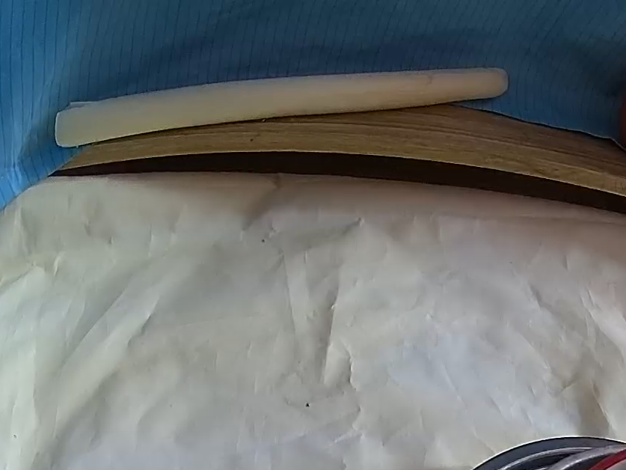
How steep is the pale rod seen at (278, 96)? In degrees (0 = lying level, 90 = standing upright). 1 degree.
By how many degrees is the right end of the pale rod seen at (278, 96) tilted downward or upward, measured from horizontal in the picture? 6 degrees up.
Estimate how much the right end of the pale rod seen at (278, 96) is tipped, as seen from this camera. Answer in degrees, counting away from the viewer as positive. 8
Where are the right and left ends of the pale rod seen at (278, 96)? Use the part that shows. (506, 97) and (55, 141)
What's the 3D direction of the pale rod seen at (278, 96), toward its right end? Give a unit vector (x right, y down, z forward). (0.98, -0.10, 0.17)
